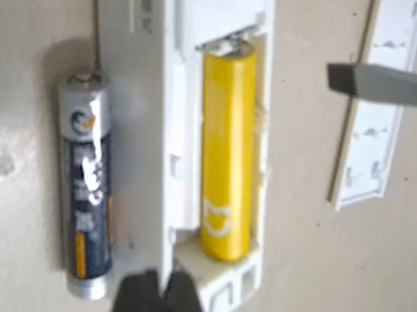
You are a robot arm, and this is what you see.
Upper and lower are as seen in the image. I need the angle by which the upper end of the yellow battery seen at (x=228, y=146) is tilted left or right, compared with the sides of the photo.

2° right

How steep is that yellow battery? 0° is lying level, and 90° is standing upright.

0°

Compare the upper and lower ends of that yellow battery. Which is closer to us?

upper

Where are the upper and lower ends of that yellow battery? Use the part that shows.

(x=232, y=39) and (x=224, y=261)

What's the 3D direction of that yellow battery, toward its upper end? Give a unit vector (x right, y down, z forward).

(0.04, -0.85, -0.52)

